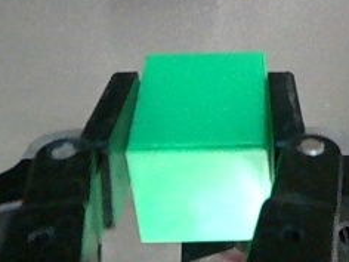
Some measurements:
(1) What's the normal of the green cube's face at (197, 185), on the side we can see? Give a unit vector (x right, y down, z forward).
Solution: (-0.05, 0.70, -0.71)
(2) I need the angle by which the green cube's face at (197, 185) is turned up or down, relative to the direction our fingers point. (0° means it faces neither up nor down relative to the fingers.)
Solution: 19 degrees down
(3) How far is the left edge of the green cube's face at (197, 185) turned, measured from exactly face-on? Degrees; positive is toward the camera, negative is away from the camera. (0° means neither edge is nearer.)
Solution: -2
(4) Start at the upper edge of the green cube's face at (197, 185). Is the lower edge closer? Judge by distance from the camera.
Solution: nope
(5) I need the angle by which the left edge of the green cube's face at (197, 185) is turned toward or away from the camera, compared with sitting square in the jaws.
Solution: 2 degrees toward the camera
